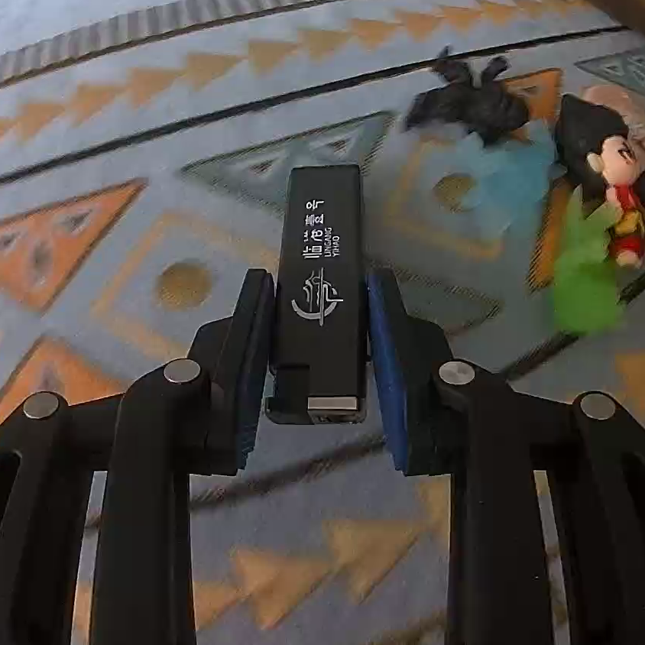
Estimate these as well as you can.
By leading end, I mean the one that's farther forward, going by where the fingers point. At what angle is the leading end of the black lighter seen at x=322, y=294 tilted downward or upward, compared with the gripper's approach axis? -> 28 degrees up
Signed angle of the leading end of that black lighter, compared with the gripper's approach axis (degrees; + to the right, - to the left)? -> 4
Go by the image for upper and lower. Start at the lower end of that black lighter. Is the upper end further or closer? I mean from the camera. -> further
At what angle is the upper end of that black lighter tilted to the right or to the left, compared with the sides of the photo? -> 4 degrees right
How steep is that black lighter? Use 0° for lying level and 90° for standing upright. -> 10 degrees
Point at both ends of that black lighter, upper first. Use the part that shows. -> x=329, y=163 and x=313, y=425
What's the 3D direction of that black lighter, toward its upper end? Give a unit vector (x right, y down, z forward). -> x=0.05, y=-0.88, z=0.46
